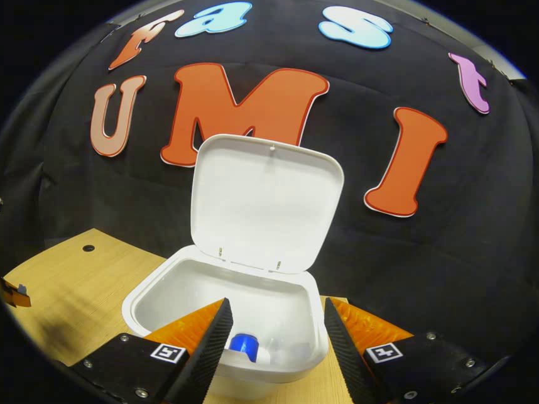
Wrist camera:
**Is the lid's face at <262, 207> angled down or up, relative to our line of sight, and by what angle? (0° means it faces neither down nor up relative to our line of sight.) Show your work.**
Normal (right, down, forward): (-0.14, 0.30, -0.94)
Result: 20° down

